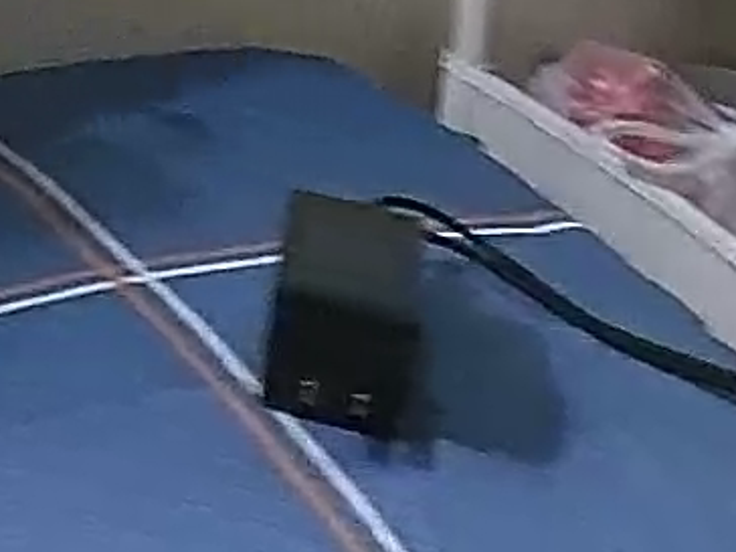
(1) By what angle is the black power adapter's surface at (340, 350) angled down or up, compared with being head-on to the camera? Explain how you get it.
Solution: Normal (right, down, forward): (0.00, 0.41, -0.91)
Result: 28° down.
